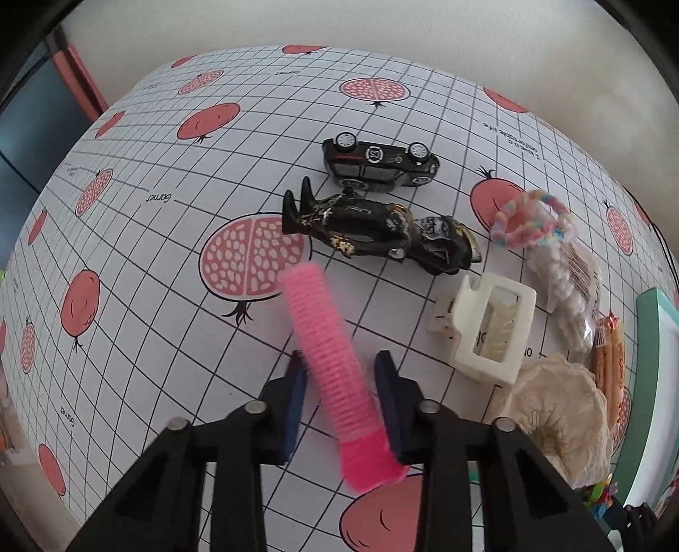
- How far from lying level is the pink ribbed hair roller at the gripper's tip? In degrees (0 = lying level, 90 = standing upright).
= 1 degree.
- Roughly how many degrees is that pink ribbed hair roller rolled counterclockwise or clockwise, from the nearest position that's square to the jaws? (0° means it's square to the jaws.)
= 25 degrees CCW.
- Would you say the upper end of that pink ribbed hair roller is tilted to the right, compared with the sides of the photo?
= No.
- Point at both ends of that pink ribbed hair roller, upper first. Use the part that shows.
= (296,265) and (383,486)
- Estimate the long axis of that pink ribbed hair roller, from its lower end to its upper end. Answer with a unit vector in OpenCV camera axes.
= (-0.36, -0.86, 0.36)
